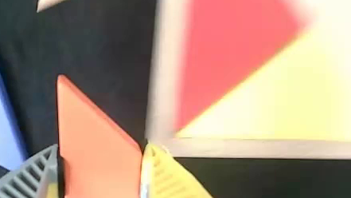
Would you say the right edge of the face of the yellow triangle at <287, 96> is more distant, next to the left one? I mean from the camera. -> Yes
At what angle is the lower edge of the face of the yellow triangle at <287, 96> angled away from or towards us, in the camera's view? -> 26 degrees away
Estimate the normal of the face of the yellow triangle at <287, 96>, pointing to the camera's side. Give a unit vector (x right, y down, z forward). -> (0.24, 0.39, -0.89)
